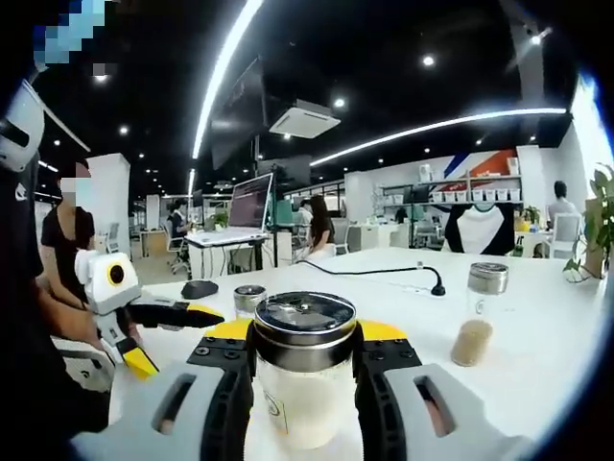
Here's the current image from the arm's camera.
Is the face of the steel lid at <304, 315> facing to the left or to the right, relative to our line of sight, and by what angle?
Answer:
0 degrees.
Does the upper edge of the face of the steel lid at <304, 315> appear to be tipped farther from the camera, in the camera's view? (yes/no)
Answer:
Yes.
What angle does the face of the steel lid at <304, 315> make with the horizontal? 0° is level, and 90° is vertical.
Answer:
4 degrees.
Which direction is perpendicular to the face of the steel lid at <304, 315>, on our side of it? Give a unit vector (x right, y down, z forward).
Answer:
x=0.00, y=-0.99, z=-0.13
